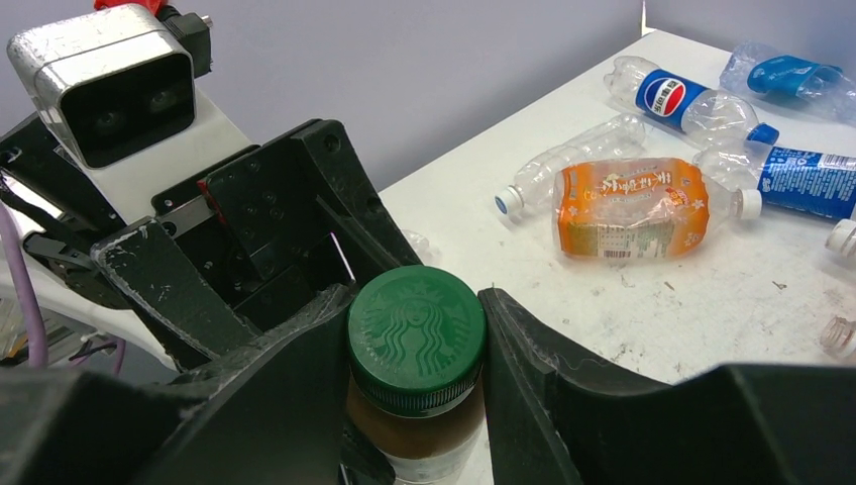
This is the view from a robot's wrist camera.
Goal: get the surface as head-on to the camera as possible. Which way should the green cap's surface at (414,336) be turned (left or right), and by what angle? Turn it right by 2 deg.
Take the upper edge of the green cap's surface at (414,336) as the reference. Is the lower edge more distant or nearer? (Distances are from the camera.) Nearer.
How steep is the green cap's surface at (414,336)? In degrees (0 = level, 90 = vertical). 20 deg.
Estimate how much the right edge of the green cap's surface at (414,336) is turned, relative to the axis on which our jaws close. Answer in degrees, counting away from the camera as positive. -1
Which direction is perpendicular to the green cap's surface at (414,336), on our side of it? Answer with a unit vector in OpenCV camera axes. [-0.01, -0.61, -0.79]
